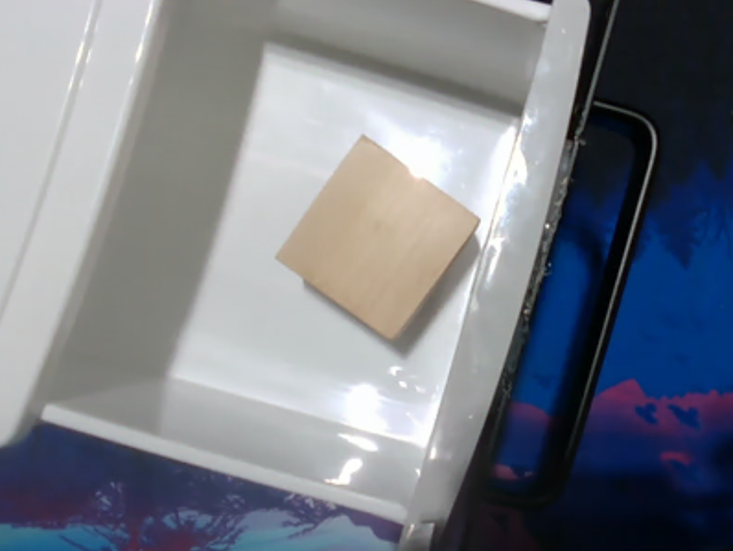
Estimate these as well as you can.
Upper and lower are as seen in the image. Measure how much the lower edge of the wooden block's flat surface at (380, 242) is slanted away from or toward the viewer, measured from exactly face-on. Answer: 5 degrees toward.
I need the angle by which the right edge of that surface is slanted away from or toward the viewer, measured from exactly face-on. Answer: 5 degrees toward.
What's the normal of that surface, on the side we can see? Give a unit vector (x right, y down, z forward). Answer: (-0.10, -0.04, -0.99)
